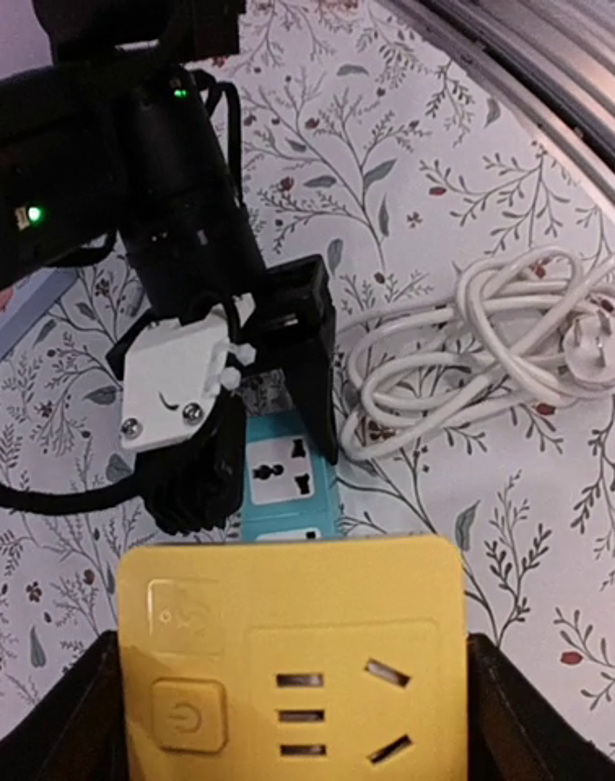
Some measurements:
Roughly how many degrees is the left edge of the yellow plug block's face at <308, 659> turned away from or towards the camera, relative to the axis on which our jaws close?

6° away from the camera

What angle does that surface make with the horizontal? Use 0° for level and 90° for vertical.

15°

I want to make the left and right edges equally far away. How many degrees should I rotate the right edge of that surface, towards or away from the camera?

Turn it 5° away from the camera

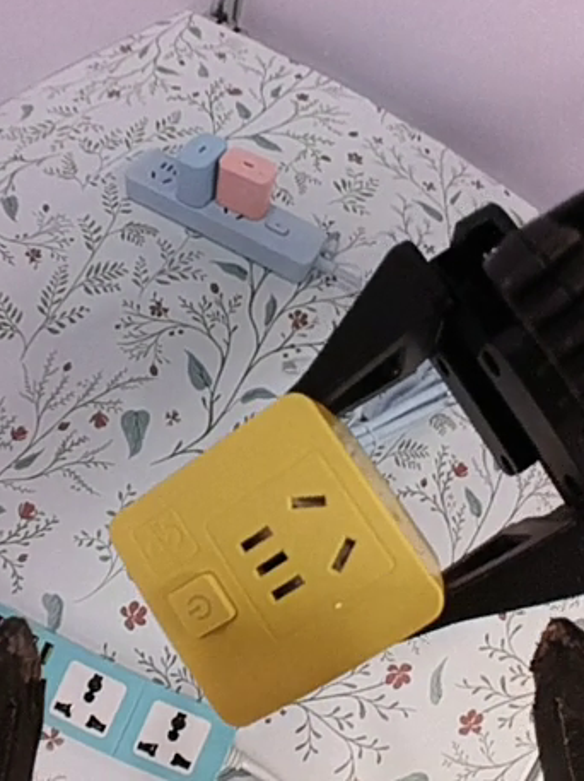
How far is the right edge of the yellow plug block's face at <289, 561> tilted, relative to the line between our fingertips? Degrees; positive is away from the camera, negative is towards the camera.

-13

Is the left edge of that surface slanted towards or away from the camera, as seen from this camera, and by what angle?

13° away from the camera

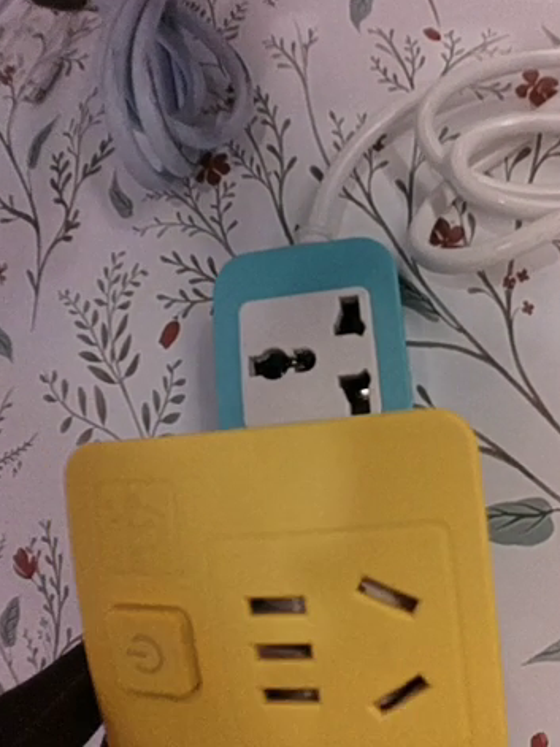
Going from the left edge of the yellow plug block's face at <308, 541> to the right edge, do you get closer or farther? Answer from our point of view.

Closer

